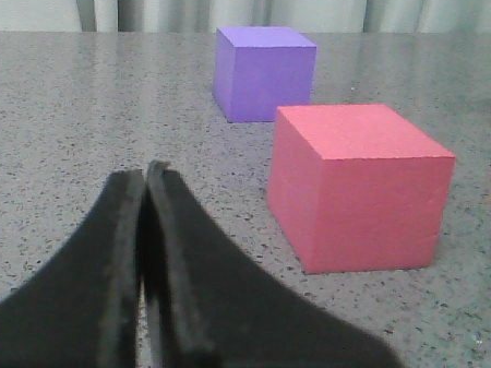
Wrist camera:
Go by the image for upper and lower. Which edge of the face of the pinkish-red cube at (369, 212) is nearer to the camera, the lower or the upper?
Upper
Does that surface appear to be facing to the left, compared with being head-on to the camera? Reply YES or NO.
NO
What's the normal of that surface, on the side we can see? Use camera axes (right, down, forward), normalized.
(0.24, 0.50, -0.83)
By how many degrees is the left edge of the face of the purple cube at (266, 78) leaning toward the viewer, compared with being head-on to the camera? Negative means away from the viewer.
17
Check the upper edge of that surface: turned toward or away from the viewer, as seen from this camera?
Toward
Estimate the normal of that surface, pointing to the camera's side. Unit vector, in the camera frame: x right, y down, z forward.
(0.23, 0.51, -0.83)
